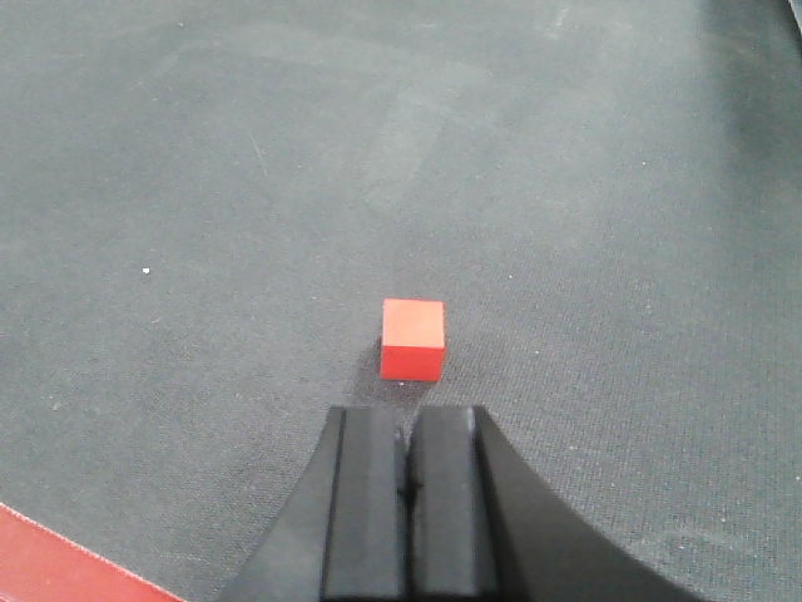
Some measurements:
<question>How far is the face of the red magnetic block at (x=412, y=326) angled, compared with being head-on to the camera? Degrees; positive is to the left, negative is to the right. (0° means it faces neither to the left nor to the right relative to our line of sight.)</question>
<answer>-3</answer>
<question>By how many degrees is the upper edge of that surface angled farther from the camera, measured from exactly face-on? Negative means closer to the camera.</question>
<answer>40</answer>
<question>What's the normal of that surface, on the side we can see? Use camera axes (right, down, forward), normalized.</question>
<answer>(0.03, -0.67, -0.74)</answer>
